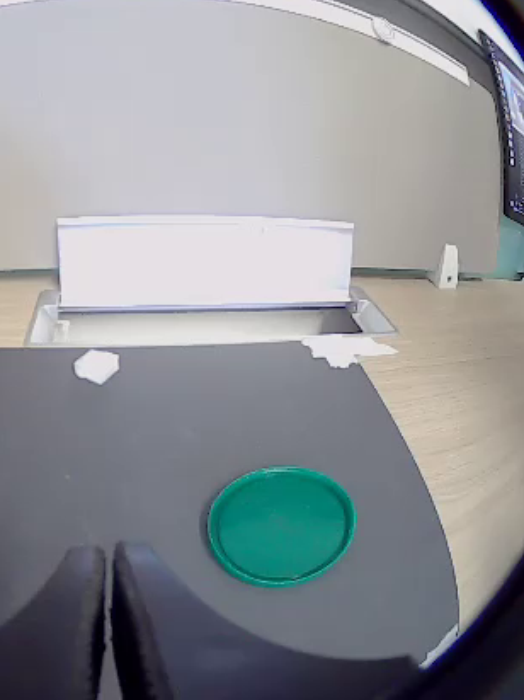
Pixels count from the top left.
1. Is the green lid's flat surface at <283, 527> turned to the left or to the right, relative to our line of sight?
Right
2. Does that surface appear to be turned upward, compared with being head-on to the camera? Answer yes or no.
Yes
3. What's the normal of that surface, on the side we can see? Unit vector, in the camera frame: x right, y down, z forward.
[0.11, -0.83, -0.54]
